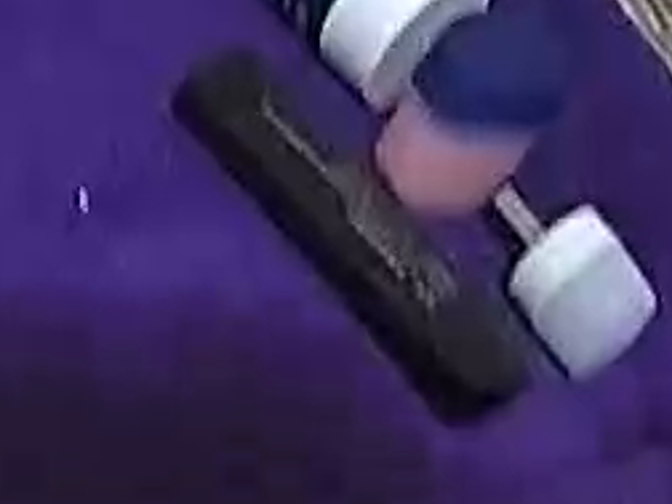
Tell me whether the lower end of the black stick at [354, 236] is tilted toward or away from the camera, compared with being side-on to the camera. Toward
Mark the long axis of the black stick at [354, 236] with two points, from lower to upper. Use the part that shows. [508, 407] and [193, 73]
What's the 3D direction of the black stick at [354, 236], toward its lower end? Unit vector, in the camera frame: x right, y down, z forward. (0.69, 0.70, -0.19)
